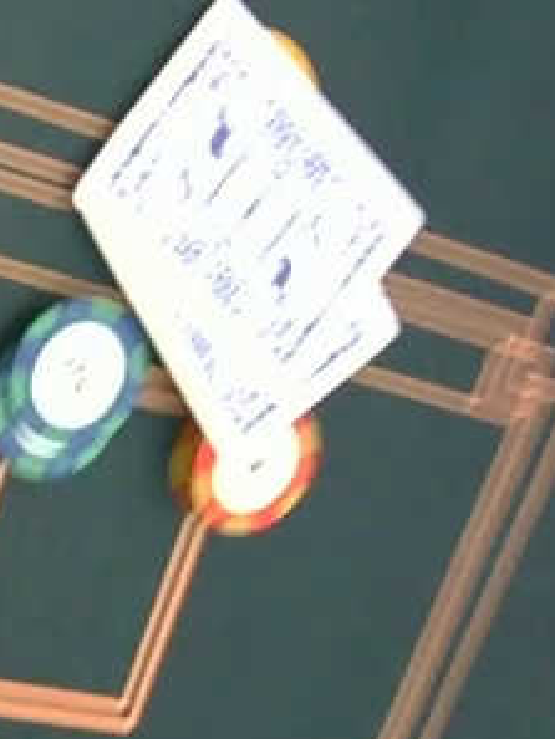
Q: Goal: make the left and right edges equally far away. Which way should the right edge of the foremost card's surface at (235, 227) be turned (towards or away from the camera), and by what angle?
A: turn it towards the camera by 35 deg
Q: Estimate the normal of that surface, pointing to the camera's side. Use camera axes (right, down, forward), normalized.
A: [0.61, 0.02, -0.79]
